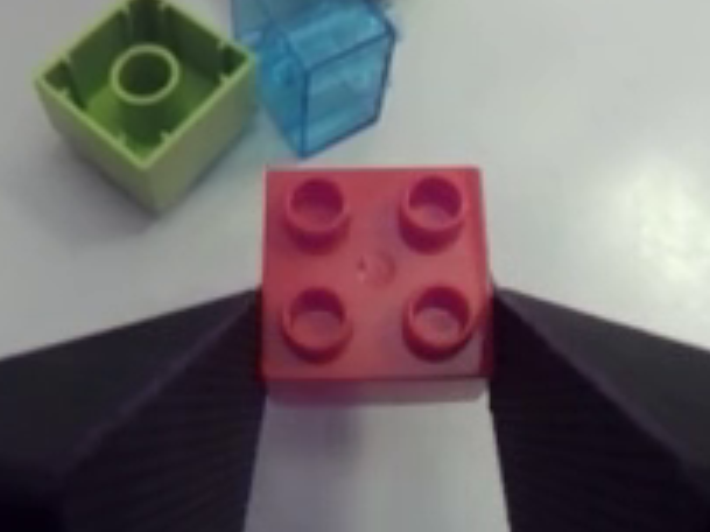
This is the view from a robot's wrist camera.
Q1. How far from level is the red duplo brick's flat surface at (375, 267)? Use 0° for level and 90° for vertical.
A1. 4°.

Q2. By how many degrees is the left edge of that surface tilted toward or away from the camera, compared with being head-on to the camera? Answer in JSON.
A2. {"direction": "toward", "degrees": 2}

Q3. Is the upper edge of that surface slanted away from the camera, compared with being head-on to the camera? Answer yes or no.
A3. Yes.

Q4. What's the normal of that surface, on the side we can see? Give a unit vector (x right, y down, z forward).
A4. [0.01, -0.35, -0.94]

